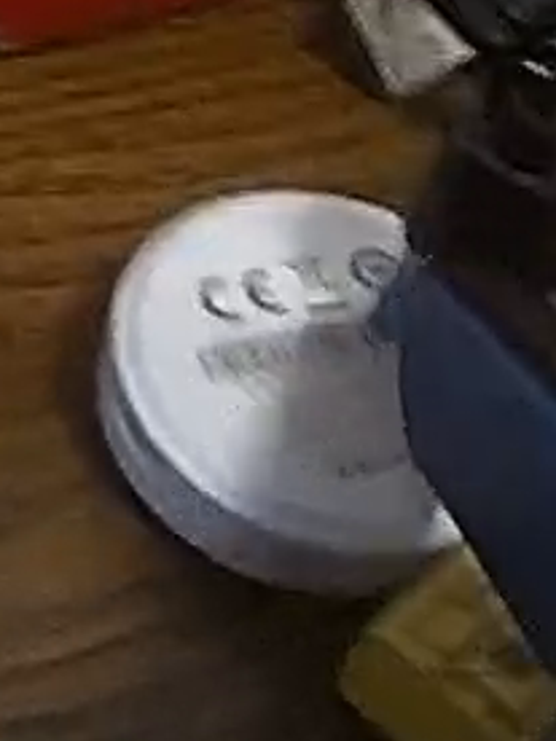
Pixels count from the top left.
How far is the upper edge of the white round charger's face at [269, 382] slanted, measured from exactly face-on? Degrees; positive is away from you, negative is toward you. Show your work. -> Normal (right, down, forward): (0.20, -0.49, -0.85)
Result: 29
